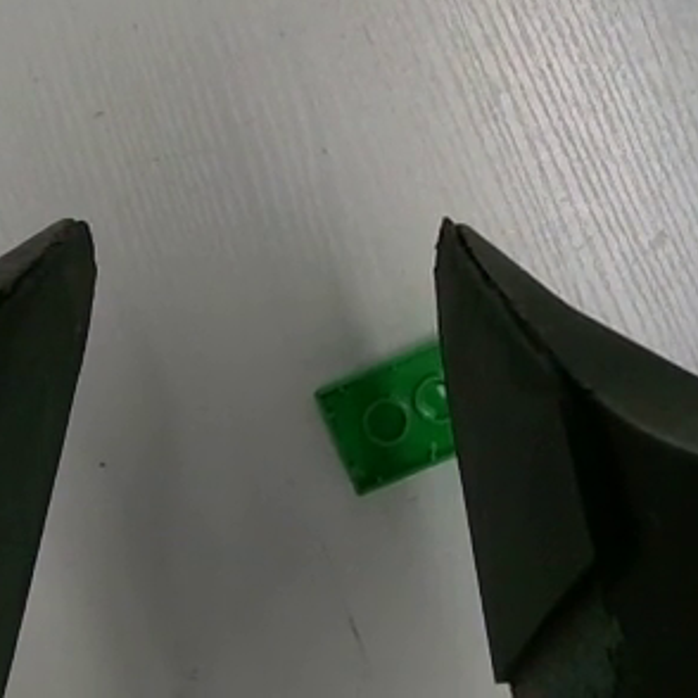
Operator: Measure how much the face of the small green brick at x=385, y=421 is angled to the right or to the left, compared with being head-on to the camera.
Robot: left by 4 degrees
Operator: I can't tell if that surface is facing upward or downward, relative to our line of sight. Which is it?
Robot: down
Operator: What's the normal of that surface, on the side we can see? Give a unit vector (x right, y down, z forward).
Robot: x=-0.10, y=0.08, z=-0.99
